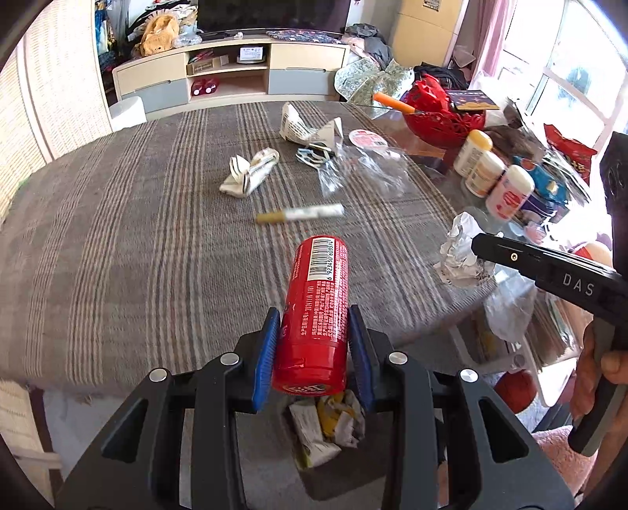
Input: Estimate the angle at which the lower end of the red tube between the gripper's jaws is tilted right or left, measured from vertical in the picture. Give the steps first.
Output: Ends: lower (306,396); upper (323,235)
Result: left by 6°
